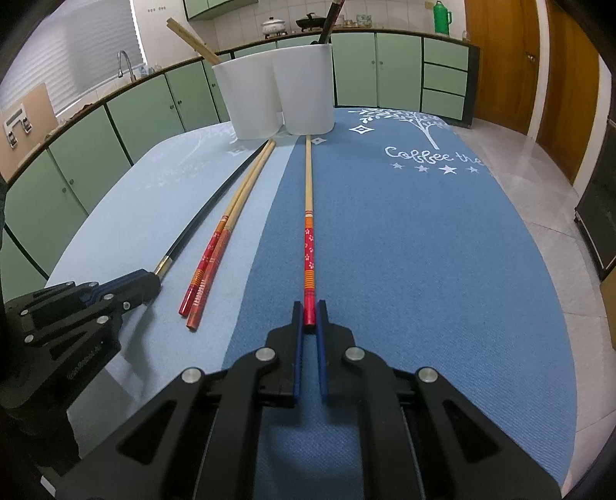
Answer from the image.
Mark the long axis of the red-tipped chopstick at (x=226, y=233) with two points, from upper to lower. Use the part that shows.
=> (x=273, y=141) and (x=190, y=330)
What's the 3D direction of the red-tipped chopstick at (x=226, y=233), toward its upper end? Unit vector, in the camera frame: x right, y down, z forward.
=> (0.11, -0.77, 0.62)
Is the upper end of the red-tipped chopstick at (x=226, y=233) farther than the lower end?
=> Yes
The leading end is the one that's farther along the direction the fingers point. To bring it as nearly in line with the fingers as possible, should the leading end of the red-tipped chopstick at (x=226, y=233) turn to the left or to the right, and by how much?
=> Turn it 8° left
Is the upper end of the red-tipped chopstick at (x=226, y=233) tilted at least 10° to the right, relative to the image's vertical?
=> Yes
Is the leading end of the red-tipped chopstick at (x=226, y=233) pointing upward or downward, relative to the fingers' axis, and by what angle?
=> 37° up
